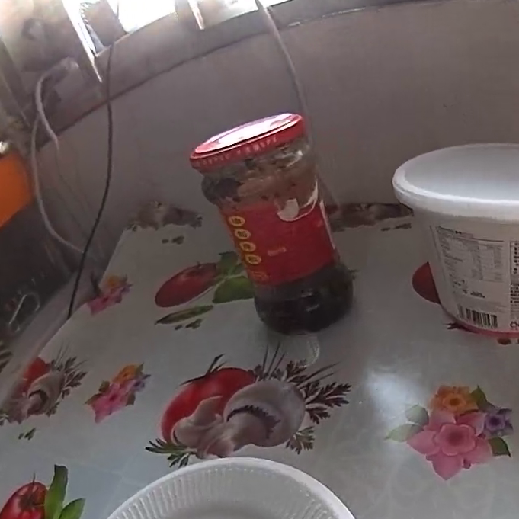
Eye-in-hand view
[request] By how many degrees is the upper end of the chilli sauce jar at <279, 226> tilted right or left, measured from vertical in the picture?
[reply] 18° left
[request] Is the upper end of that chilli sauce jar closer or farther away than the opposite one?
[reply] closer
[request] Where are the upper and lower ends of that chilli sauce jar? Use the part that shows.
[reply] <245, 123> and <314, 331>
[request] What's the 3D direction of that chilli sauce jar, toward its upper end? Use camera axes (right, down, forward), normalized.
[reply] x=-0.32, y=-0.85, z=-0.41
